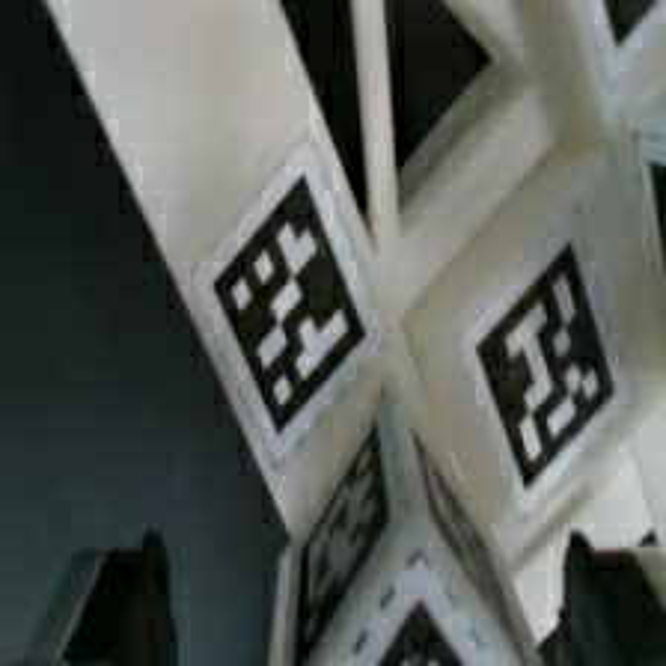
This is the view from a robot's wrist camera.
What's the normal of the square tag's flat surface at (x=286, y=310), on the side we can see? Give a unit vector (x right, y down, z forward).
[0.06, 0.29, -0.95]

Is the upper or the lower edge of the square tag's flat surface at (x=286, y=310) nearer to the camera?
Upper

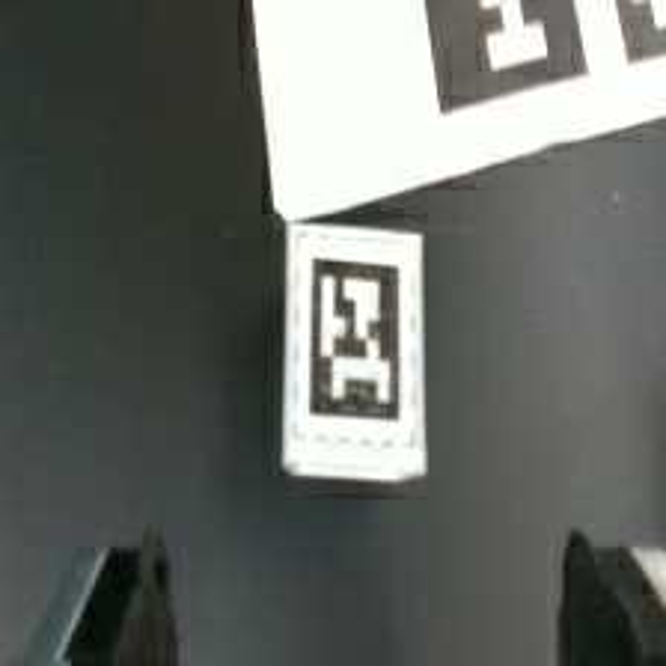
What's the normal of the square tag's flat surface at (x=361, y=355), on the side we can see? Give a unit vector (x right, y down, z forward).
[0.05, -0.20, -0.98]

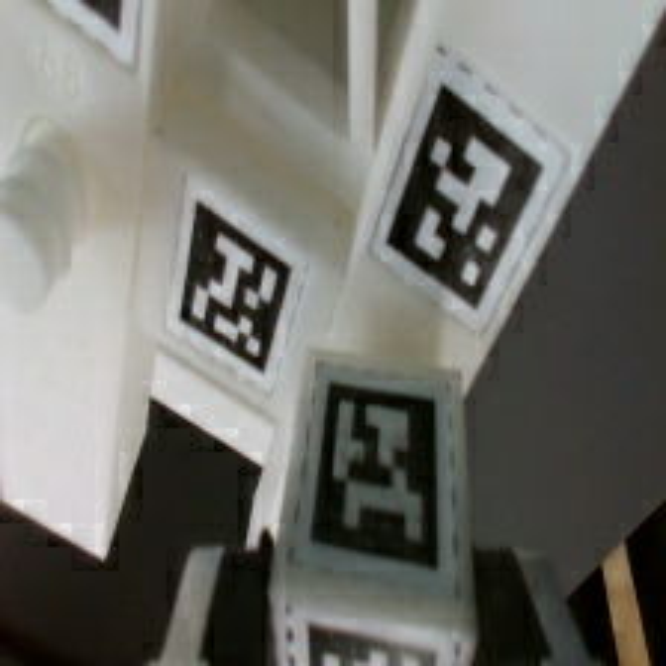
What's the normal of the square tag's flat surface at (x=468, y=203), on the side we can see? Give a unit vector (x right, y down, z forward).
[-0.12, 0.66, -0.74]

